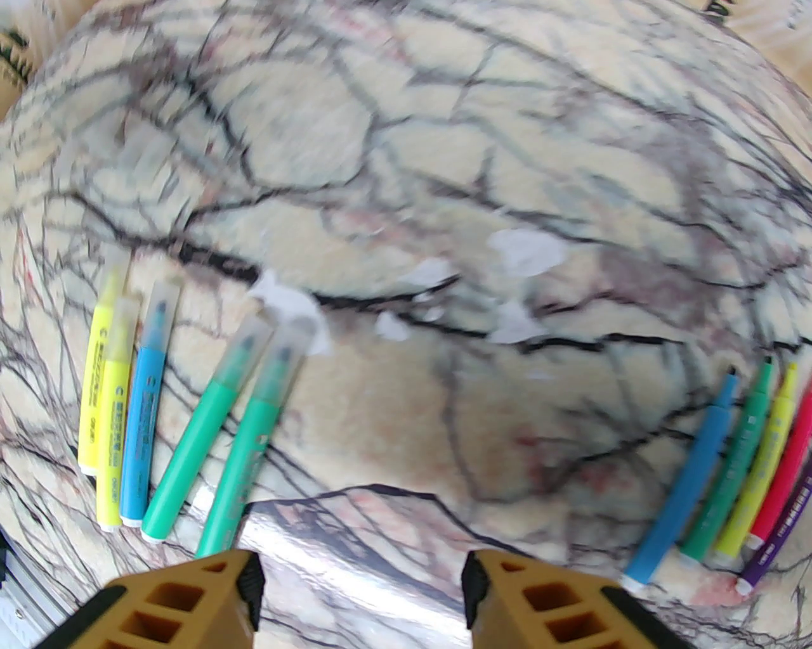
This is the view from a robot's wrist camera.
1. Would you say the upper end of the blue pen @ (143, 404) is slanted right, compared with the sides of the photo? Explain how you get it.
Ends: upper (168, 282); lower (133, 527)
Result: yep
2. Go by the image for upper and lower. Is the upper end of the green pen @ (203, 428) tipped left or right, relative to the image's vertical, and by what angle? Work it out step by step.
Ends: upper (267, 314); lower (147, 541)
Result: 28 deg right
